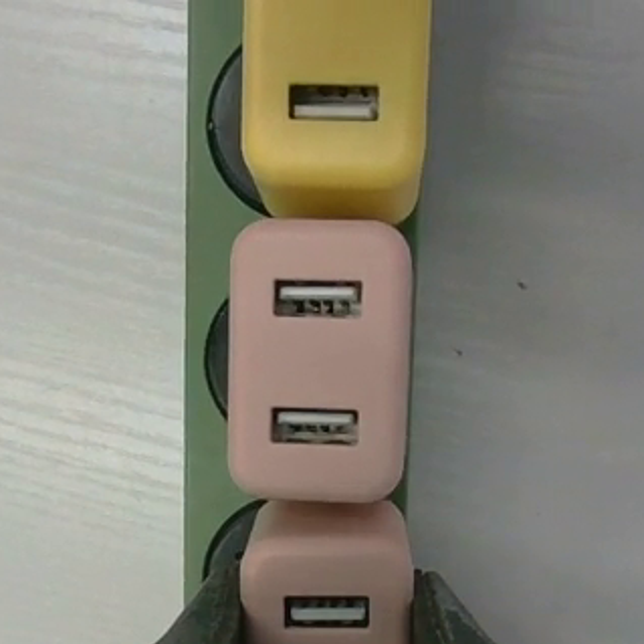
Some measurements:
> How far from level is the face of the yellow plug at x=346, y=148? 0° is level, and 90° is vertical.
5 degrees
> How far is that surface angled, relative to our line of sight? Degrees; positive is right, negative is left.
2
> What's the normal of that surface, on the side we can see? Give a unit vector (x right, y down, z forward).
(0.01, -0.01, -1.00)
